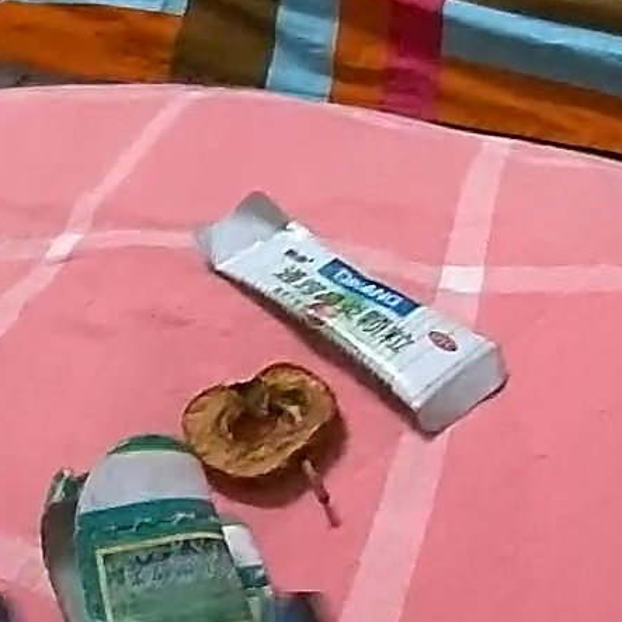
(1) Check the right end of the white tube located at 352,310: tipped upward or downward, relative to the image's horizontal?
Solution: Downward
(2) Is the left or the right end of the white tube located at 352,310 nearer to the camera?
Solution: The right end
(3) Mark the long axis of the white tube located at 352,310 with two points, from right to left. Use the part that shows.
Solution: 484,413 and 217,212
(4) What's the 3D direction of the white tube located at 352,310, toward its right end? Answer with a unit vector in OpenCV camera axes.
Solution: [0.59, 0.46, -0.66]
